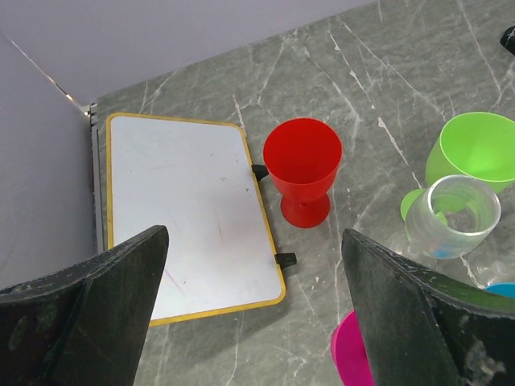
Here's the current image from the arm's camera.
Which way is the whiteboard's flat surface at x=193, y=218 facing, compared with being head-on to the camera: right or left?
right
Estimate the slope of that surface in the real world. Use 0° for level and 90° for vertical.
33 degrees
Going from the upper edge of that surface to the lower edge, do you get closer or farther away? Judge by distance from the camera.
closer
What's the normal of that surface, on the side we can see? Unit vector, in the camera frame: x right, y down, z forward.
x=0.38, y=-0.51, z=-0.77
